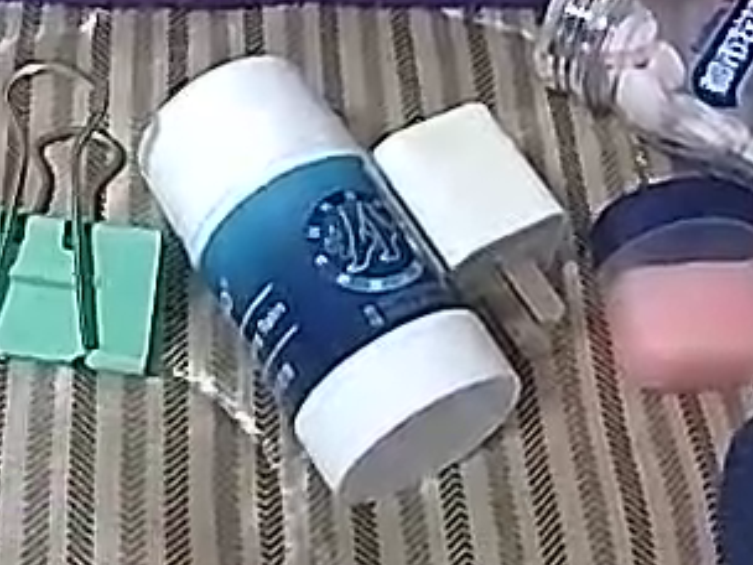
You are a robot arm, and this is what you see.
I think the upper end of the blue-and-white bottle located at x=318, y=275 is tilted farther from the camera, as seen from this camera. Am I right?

Yes.

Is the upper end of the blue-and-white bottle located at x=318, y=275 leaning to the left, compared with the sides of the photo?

Yes.

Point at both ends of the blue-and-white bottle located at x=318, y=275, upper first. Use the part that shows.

x=206, y=73 and x=430, y=477

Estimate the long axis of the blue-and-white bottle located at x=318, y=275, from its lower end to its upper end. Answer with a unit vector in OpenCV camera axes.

x=-0.46, y=-0.80, z=0.38

